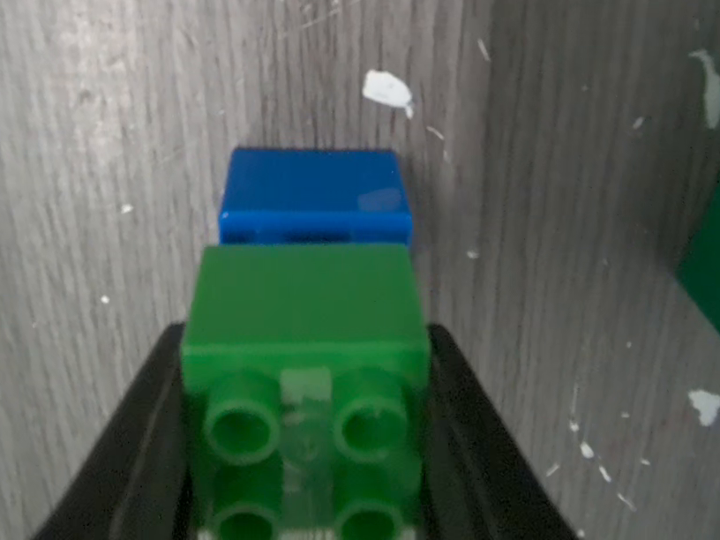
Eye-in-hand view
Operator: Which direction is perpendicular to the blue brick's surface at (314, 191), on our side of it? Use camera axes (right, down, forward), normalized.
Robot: x=0.07, y=-0.74, z=-0.67
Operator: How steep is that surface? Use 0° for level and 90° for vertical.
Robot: 88°
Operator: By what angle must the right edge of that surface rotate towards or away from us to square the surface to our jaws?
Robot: turn it towards us by 2°
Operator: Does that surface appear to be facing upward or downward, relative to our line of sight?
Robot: upward
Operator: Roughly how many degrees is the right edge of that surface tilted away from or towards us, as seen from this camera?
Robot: away from us by 3°
